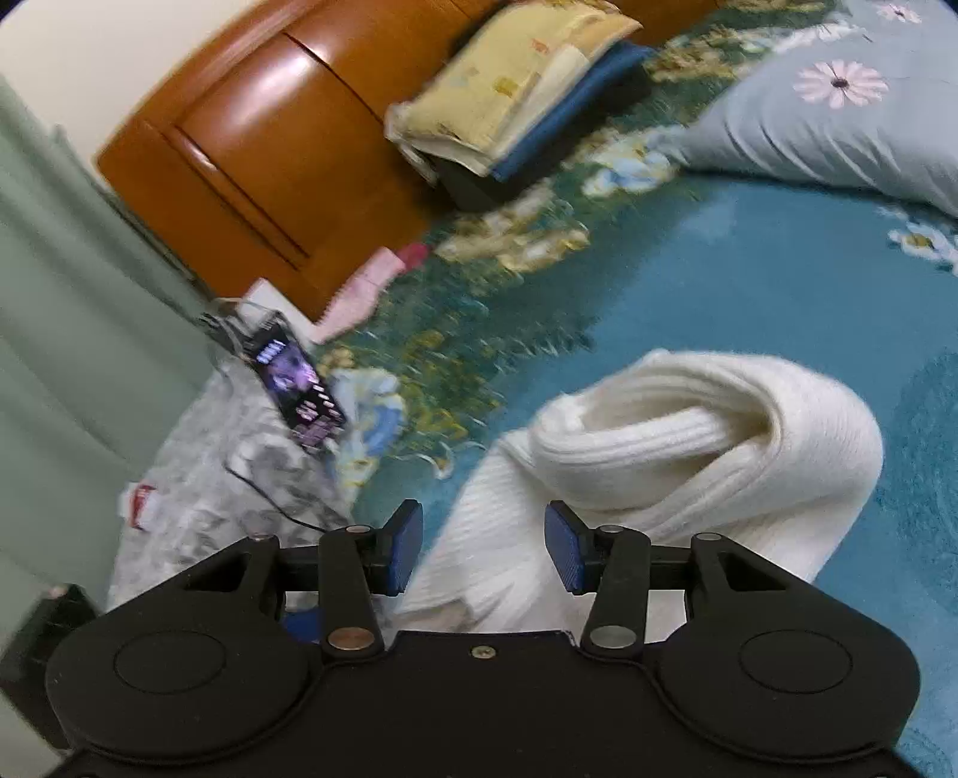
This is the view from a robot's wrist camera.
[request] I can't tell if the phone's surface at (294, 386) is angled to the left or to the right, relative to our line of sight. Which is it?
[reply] to the left
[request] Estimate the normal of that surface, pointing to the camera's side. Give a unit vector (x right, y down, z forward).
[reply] x=-0.14, y=0.11, z=-0.98
